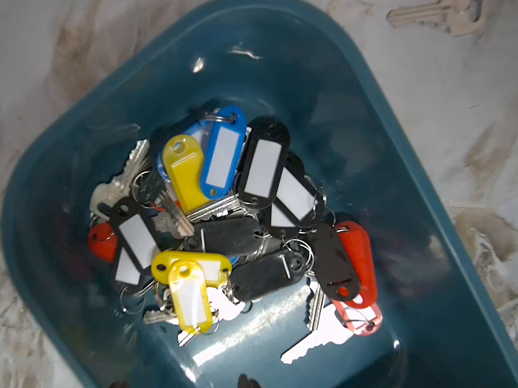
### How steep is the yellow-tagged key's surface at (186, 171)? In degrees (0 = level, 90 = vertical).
16 degrees

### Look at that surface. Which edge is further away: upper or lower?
lower

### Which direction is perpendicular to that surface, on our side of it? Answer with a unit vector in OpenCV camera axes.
x=0.36, y=0.27, z=-0.90

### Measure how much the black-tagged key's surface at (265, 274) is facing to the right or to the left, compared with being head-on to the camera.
15 degrees right

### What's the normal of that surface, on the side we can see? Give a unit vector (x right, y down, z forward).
x=0.23, y=-0.01, z=-0.97

